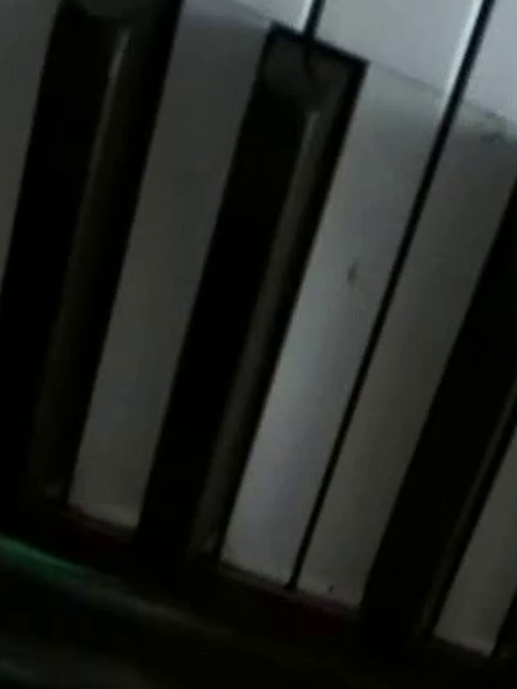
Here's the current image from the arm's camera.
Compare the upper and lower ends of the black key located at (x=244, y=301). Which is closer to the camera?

The upper end

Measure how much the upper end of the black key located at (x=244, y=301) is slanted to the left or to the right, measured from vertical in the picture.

To the right by 16°

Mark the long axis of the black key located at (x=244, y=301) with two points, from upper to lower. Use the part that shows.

(x=316, y=41) and (x=171, y=562)

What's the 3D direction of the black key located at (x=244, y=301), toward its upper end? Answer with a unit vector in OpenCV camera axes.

x=0.23, y=-0.83, z=-0.51

